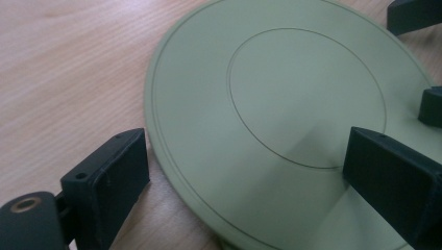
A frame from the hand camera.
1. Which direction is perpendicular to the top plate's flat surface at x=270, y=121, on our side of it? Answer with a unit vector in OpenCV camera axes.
x=0.12, y=-0.41, z=-0.91
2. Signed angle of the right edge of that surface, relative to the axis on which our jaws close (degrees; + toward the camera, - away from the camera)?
-7
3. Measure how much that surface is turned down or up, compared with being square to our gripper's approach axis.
42 degrees up
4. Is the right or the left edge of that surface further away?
right
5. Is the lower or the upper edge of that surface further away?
upper
